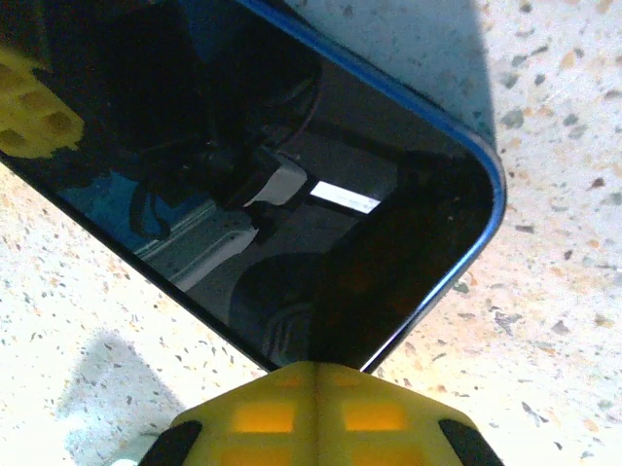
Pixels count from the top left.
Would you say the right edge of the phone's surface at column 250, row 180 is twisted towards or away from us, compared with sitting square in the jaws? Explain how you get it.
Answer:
Normal (right, down, forward): (-0.35, 0.27, -0.90)
Line between the fingertips: (1.00, -0.01, -0.02)
Result: towards
